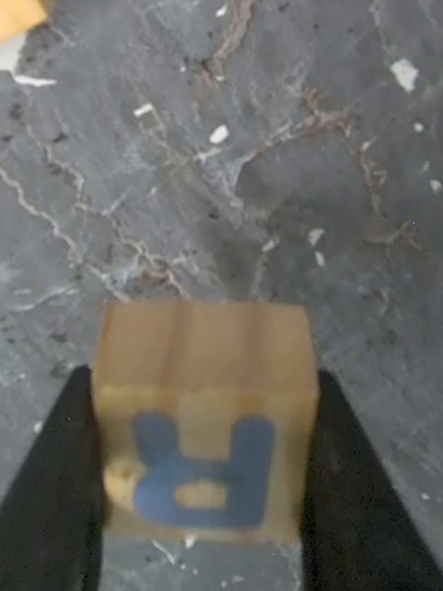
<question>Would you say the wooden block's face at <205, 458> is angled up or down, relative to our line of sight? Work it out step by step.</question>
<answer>Normal (right, down, forward): [-0.01, 0.69, -0.72]
Result: down</answer>
